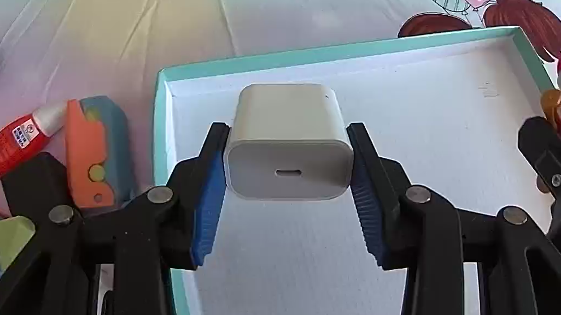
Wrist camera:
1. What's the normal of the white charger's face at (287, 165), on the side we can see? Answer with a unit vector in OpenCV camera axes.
(-0.02, 0.64, -0.77)
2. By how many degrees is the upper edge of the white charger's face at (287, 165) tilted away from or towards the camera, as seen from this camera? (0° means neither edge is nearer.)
towards by 41 deg
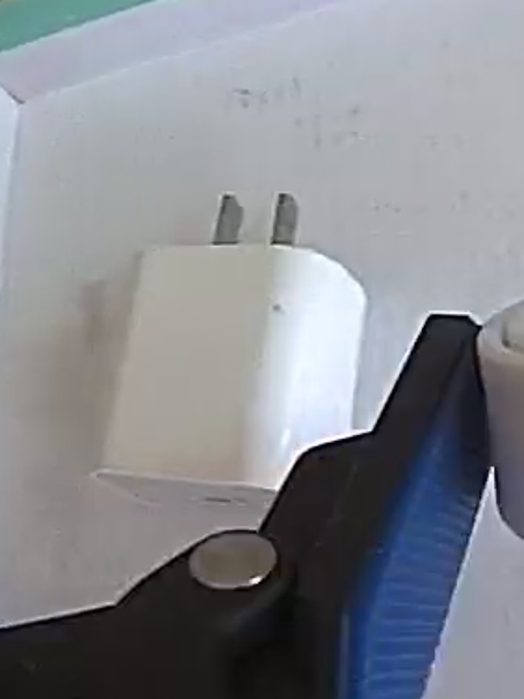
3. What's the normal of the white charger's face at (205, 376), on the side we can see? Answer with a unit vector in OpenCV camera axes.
(-0.44, -0.32, -0.84)
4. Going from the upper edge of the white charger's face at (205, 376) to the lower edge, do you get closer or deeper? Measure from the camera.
closer
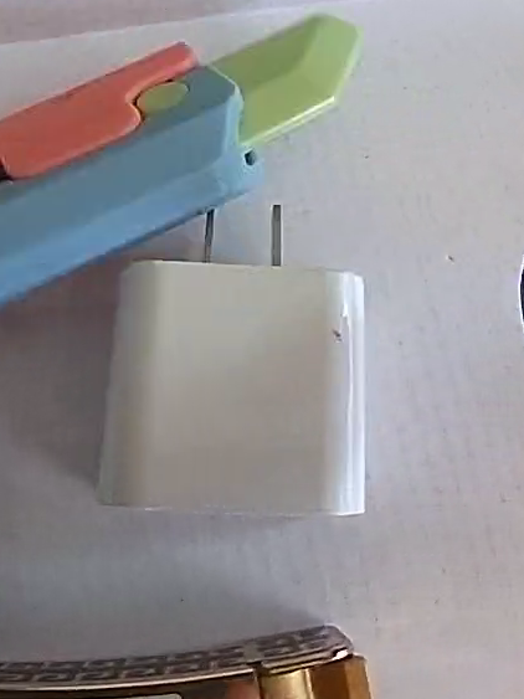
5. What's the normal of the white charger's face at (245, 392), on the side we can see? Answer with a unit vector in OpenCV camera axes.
(0.11, -0.17, -0.98)
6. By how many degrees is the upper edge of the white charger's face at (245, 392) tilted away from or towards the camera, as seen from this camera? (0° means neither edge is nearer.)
away by 7 deg
